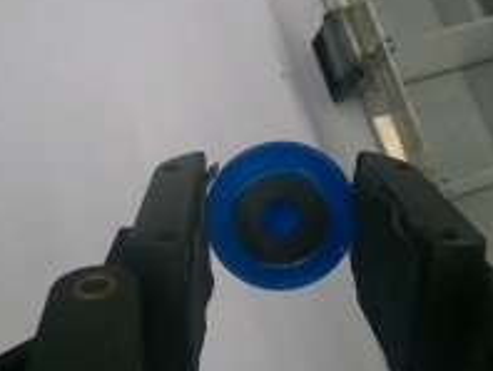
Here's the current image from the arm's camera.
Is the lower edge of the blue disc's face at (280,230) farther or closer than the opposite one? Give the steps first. Normal (right, down, forward): [-0.01, 0.12, -0.99]
Result: farther
